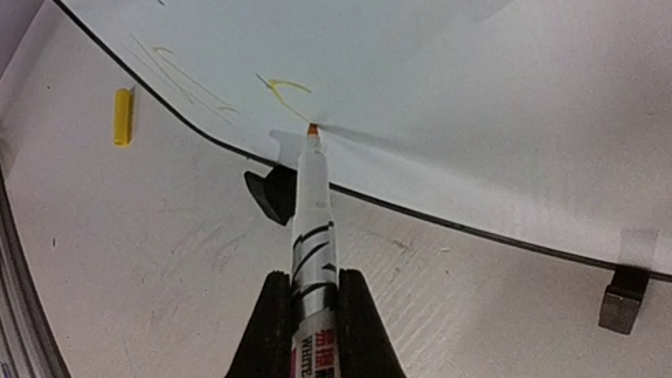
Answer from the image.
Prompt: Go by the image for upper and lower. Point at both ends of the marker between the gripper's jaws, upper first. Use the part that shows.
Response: 313,125 and 314,377

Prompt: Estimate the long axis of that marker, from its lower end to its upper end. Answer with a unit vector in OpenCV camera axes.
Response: [-0.04, -0.66, 0.75]

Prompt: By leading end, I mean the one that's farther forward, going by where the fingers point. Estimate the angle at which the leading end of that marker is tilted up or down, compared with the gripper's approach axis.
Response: Down by 2 degrees

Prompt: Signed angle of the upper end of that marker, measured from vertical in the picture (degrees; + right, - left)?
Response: 0

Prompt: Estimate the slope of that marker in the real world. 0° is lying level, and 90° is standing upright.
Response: 30 degrees

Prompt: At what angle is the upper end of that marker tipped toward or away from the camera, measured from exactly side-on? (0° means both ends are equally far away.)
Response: Away from the camera by 44 degrees

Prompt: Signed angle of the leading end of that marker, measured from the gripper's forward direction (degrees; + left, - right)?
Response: 0

